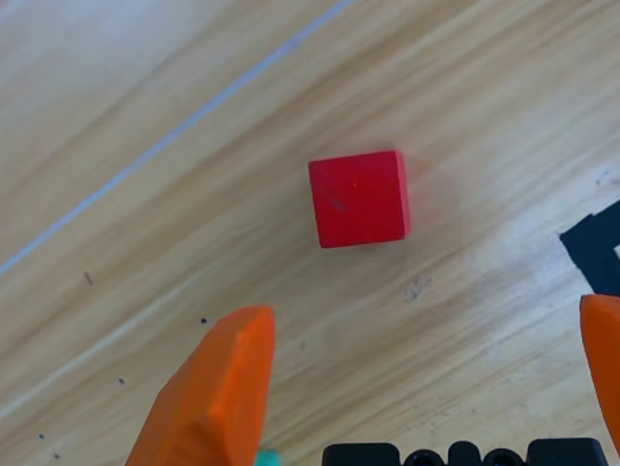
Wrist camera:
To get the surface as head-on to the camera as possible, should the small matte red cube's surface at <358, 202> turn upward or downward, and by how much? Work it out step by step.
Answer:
Normal (right, down, forward): [-0.26, 0.10, -0.96]
Result: Turn it up by 2°.
